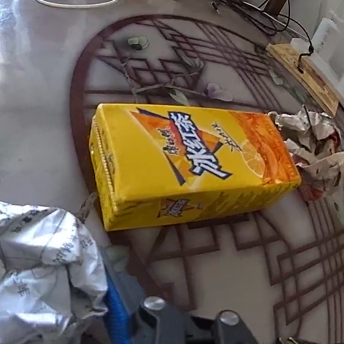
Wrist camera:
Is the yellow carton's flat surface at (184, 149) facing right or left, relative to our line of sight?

right

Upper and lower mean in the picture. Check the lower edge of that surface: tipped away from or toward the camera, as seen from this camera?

toward

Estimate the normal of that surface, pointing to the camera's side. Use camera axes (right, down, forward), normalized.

x=0.42, y=-0.52, z=-0.74

